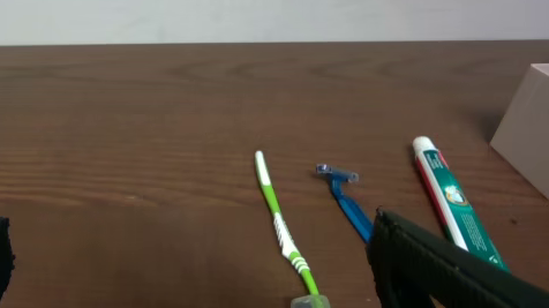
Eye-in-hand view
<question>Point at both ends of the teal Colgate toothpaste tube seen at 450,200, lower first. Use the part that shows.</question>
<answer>491,273 and 416,138</answer>
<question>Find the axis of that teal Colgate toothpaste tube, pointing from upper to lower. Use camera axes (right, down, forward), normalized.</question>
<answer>[0.06, 0.70, -0.71]</answer>
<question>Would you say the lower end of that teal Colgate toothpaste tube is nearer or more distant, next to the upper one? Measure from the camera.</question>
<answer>nearer</answer>
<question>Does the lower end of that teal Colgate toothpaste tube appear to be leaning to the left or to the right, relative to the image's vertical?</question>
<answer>to the right</answer>
